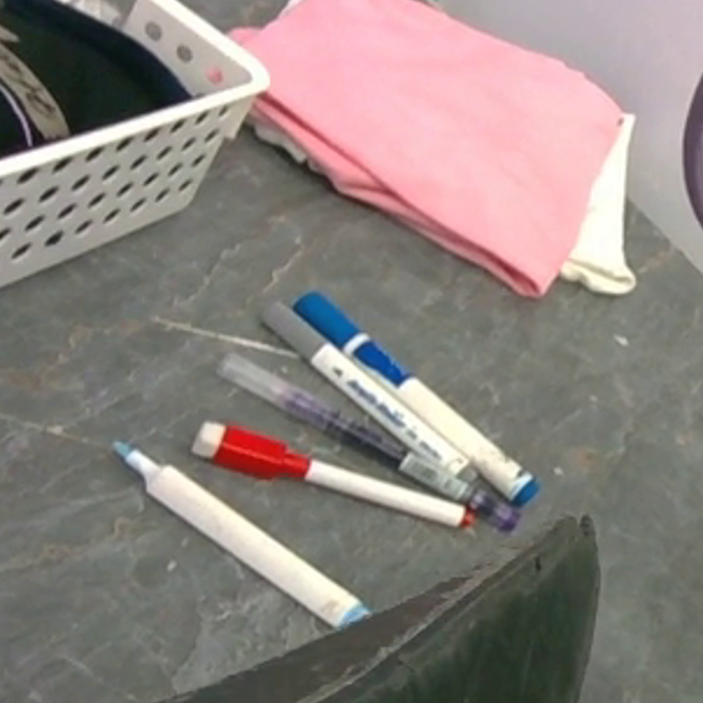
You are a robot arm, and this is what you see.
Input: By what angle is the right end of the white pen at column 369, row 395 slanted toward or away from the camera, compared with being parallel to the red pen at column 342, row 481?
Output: 31° toward
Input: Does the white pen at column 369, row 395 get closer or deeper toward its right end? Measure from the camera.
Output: closer
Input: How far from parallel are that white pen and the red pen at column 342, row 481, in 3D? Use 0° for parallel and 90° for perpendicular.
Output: 37°
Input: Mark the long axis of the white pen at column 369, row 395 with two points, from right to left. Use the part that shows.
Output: column 463, row 474 and column 267, row 309
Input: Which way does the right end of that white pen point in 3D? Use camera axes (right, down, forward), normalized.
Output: [0.68, 0.64, -0.36]
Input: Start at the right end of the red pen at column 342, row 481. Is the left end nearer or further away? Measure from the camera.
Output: nearer
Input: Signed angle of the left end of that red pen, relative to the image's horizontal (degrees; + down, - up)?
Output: -17
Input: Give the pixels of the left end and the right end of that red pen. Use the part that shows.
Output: column 196, row 435 and column 473, row 521
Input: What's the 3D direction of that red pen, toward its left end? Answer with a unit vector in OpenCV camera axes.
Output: [-0.91, -0.38, -0.18]
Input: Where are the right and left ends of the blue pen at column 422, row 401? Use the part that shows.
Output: column 531, row 497 and column 303, row 296
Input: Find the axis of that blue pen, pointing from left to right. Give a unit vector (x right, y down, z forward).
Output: [0.67, 0.66, -0.34]
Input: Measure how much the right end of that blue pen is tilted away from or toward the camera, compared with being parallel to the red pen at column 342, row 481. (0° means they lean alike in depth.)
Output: 30° toward
